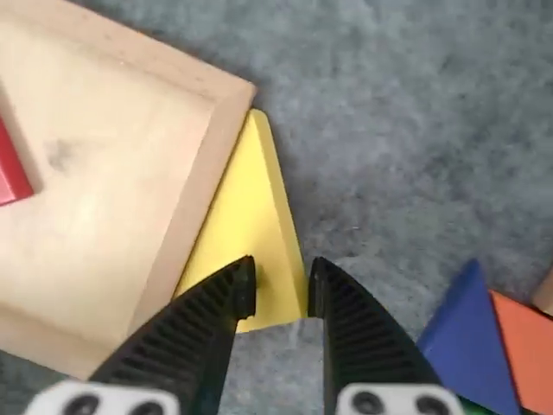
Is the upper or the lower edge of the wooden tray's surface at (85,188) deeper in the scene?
lower
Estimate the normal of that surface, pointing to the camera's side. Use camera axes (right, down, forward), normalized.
x=-0.04, y=0.23, z=-0.97
